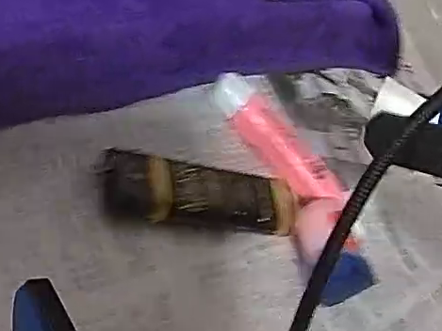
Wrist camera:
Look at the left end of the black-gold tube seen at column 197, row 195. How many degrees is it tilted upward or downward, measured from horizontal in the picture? 9° up
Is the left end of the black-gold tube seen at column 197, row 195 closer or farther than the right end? Closer
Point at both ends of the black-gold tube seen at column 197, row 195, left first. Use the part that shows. column 97, row 179 and column 296, row 212
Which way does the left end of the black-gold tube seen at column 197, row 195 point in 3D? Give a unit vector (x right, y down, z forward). x=-0.80, y=-0.15, z=-0.59
